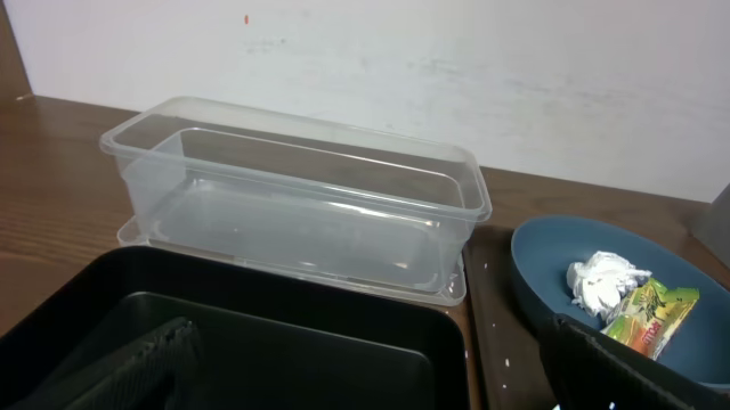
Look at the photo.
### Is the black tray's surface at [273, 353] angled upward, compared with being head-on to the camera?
yep

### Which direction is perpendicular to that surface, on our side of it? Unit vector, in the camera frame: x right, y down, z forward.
[0.14, -0.84, -0.53]

